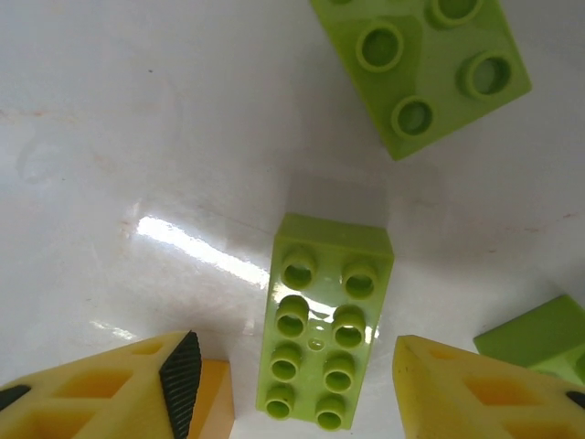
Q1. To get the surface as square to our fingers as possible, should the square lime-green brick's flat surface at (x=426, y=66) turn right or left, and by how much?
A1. turn it 8° right

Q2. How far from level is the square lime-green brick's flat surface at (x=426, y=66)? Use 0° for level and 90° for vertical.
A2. 2°

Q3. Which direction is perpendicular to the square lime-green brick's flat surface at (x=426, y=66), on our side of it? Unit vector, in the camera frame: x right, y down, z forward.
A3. [-0.14, 0.39, -0.91]

